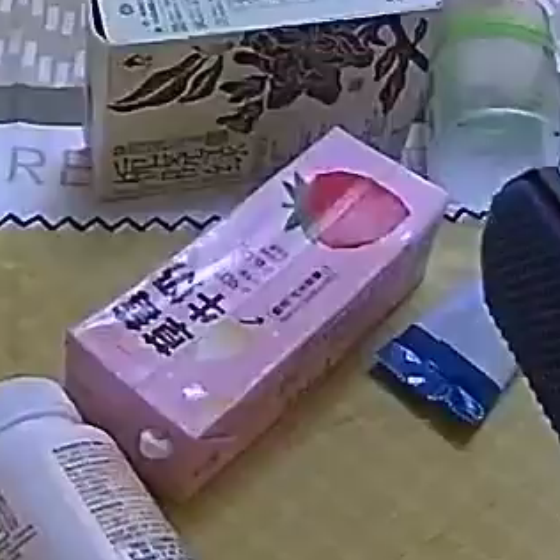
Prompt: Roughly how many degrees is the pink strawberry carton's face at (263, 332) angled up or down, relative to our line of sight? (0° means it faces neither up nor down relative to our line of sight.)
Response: Up by 36°.

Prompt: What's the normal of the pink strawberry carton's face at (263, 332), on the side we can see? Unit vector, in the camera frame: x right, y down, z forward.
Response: (0.12, -0.62, -0.77)

